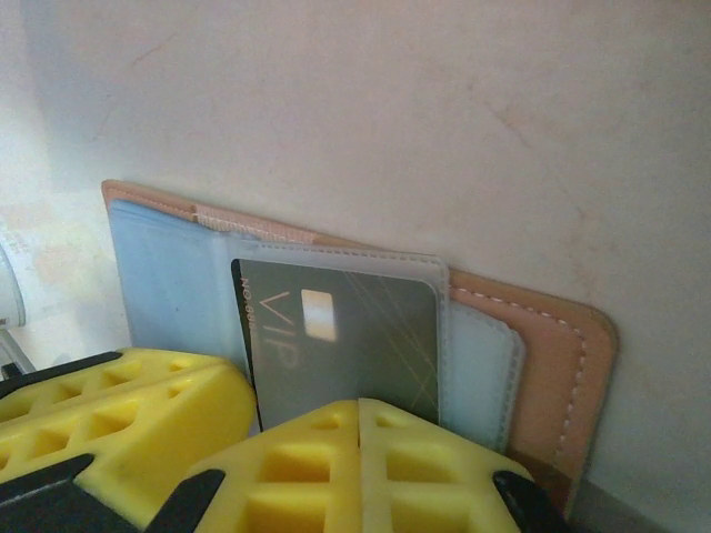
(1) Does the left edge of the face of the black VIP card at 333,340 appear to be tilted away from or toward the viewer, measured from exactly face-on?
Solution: Away from the viewer.
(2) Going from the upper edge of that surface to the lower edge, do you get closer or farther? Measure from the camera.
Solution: Farther.
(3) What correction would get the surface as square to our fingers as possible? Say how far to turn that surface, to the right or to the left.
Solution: Turn it 36° to the right.
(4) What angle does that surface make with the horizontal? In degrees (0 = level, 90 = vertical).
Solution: 4°.
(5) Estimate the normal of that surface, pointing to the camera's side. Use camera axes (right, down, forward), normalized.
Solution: (-0.59, 0.25, -0.77)
